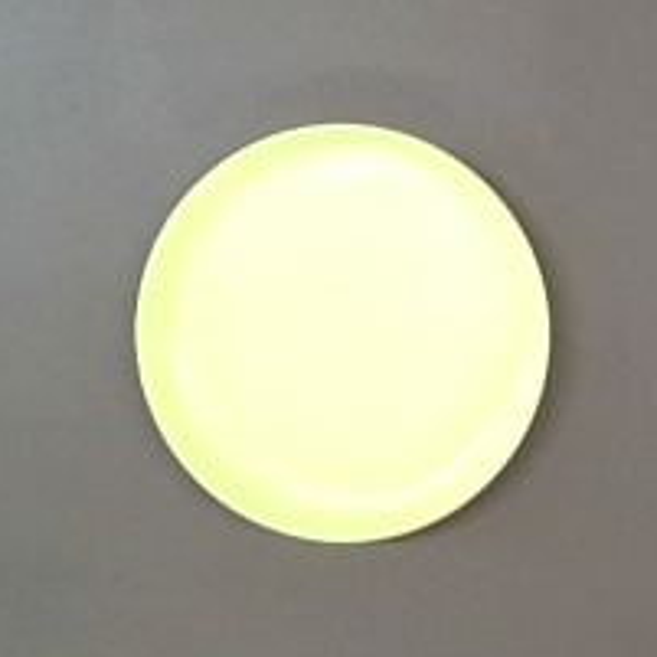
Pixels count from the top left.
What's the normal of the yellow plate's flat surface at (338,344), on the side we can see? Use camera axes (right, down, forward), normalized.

x=-0.19, y=0.07, z=-0.98

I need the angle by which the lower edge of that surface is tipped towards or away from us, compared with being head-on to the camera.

Away by 5°.

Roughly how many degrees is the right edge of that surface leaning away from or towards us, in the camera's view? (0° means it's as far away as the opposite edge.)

Towards by 11°.

